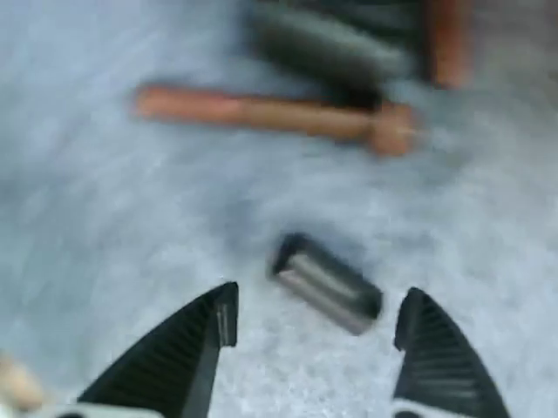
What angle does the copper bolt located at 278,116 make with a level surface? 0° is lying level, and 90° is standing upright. 6 degrees
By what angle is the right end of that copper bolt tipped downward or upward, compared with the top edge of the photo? 7 degrees downward
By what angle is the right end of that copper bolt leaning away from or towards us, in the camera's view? 7 degrees towards us
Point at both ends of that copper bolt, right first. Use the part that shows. 416,133 and 135,97
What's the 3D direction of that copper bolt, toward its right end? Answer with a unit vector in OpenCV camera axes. x=0.99, y=0.14, z=-0.08
